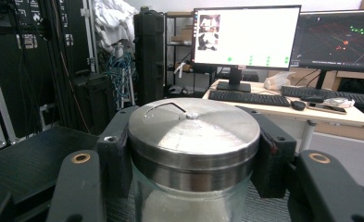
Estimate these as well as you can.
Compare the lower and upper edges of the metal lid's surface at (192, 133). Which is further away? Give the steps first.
Normal (right, down, forward): [0.05, -0.90, -0.43]
Result: upper
